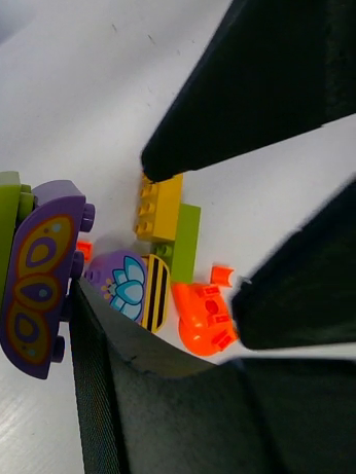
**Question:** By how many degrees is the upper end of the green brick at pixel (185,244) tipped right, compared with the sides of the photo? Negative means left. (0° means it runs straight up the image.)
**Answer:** 7

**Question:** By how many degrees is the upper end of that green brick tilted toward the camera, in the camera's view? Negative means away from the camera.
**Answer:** -10

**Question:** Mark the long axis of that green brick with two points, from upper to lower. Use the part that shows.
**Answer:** (190,204) and (180,283)

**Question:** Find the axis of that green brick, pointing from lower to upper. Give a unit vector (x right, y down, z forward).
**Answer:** x=0.12, y=-0.98, z=0.18

